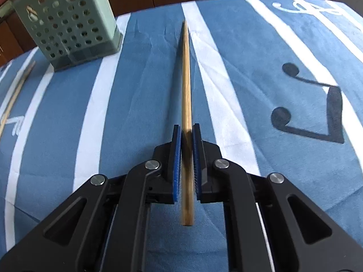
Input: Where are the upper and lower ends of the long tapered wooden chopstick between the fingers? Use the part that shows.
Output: (185, 21) and (188, 225)
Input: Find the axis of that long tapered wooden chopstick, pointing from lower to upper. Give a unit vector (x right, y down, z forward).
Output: x=0.01, y=-0.89, z=0.46
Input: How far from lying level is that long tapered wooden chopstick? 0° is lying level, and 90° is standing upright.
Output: 2°
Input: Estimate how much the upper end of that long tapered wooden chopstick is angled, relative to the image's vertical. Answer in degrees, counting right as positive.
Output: -1
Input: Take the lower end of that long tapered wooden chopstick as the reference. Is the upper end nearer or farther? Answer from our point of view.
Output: farther
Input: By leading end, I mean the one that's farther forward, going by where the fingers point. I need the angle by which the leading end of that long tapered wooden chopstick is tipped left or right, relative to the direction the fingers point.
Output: left by 1°
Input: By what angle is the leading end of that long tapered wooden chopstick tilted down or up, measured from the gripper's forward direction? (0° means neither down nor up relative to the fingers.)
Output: up by 32°
